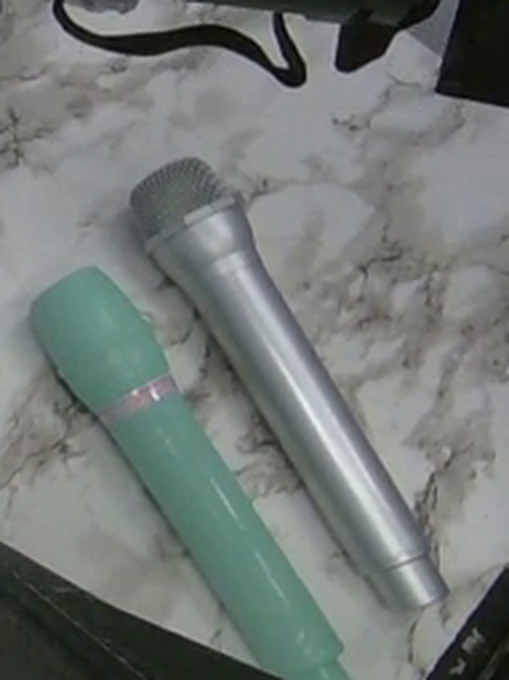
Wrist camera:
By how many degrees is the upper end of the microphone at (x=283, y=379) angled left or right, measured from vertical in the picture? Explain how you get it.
Ends: upper (x=161, y=170); lower (x=416, y=608)
Result: 30 deg left
